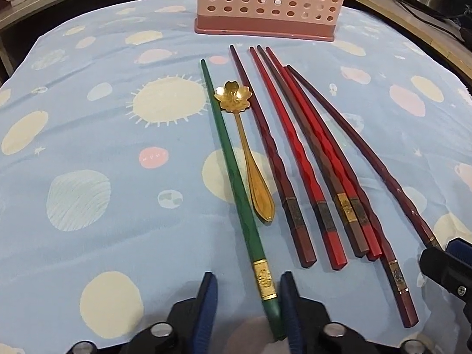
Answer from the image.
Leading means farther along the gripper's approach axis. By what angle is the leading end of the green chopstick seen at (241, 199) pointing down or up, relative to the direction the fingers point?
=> Up by 45°.
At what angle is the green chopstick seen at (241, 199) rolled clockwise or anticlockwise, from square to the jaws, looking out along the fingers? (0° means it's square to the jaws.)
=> Anticlockwise by 19°.
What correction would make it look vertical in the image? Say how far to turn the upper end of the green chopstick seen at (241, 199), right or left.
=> Turn it right by 16°.
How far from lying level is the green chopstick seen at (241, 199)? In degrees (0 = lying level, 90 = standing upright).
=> 0°.
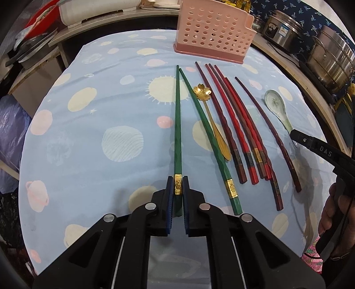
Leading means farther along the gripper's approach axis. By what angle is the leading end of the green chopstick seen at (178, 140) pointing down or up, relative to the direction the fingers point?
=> Up by 45°.
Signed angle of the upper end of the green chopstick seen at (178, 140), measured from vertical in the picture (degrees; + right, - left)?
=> 0
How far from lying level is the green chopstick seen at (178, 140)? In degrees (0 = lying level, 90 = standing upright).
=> 2°.
